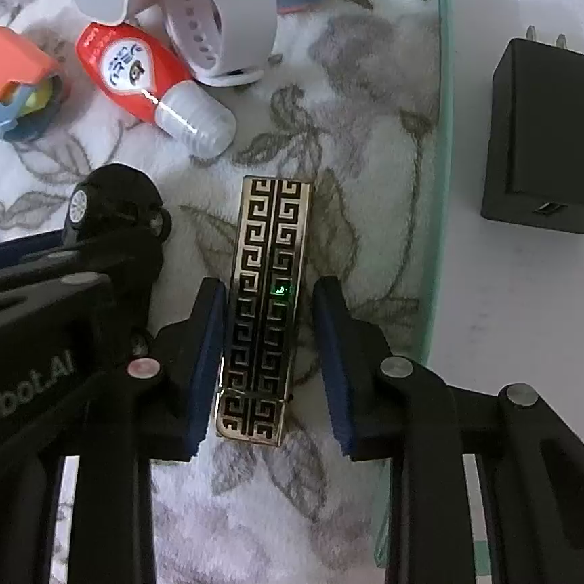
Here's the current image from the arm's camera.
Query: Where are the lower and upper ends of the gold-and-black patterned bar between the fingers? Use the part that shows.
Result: (247, 442) and (281, 178)
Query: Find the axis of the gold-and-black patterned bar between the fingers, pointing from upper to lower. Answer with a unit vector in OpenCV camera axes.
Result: x=-0.12, y=0.99, z=0.12
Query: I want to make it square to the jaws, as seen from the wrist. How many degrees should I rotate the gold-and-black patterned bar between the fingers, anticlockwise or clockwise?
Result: turn it 8 degrees anticlockwise
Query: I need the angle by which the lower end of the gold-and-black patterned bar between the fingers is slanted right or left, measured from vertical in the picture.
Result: 7 degrees left
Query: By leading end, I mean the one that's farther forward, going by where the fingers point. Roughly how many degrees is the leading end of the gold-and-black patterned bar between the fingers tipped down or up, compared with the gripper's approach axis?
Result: 67 degrees up
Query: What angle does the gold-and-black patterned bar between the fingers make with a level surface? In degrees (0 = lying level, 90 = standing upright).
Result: 4 degrees
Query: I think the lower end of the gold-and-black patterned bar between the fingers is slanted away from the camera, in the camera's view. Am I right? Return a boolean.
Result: true
